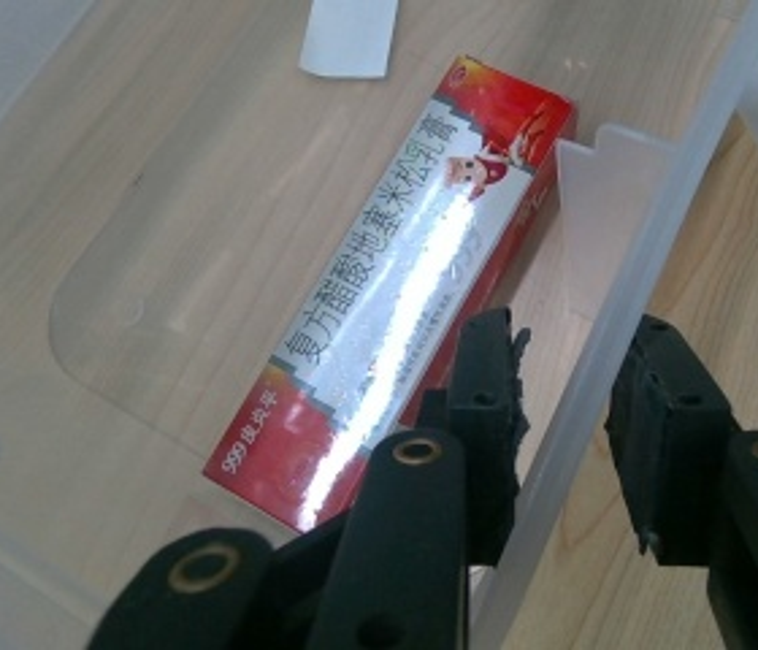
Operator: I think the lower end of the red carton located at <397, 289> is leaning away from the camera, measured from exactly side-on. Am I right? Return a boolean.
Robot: False
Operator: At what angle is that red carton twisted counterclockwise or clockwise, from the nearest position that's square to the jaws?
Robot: Clockwise by 31 degrees
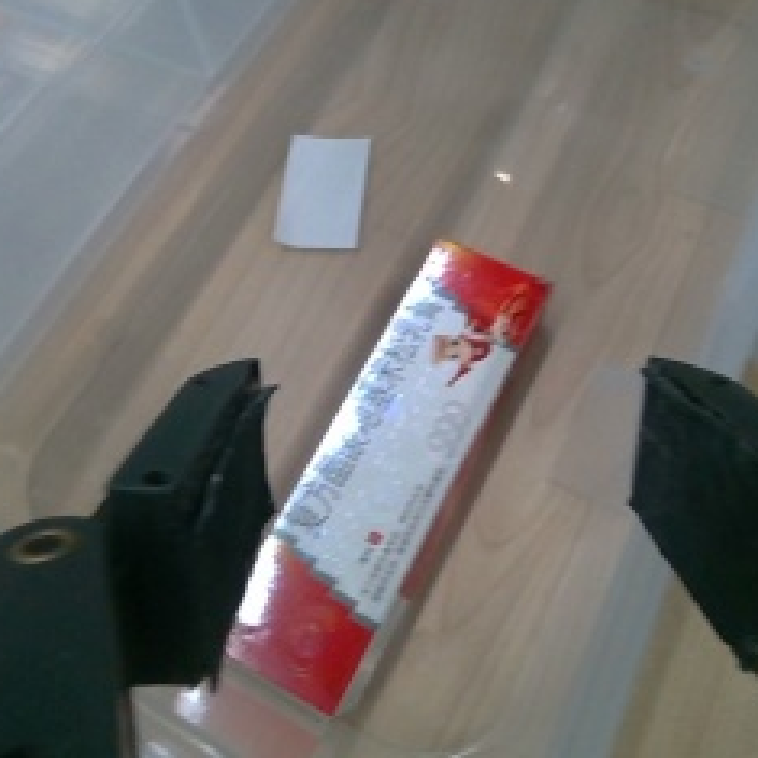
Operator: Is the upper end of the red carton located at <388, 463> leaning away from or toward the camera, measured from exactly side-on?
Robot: Away
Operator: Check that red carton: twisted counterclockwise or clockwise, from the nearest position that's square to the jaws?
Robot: Clockwise
